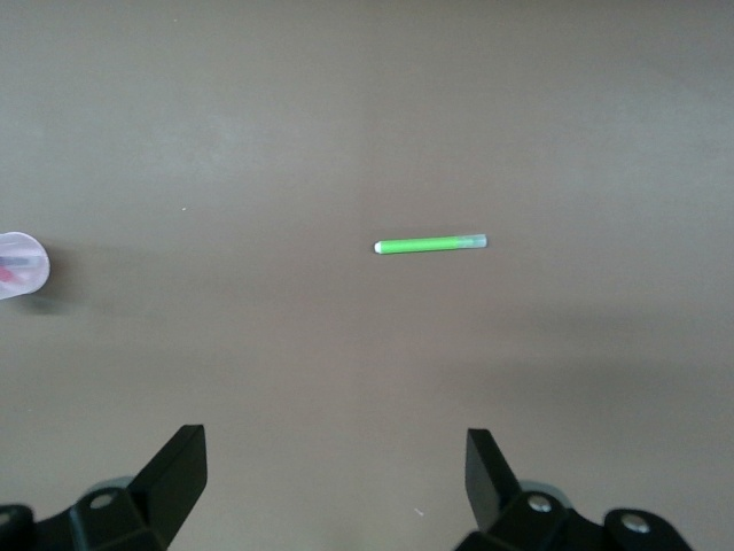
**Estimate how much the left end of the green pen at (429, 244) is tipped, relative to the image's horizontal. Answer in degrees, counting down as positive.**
4

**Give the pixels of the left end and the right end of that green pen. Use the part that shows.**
(374, 247) and (486, 241)

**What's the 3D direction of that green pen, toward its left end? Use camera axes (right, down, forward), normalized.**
(-1.00, 0.06, 0.05)

